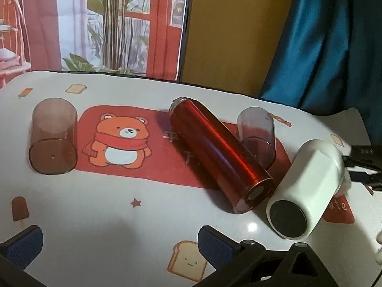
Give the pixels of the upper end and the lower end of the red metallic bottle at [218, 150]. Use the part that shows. [173, 102] and [261, 202]
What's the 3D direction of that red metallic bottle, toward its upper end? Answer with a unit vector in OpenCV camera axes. [-0.51, -0.60, 0.62]
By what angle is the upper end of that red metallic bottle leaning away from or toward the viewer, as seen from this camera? 35 degrees away
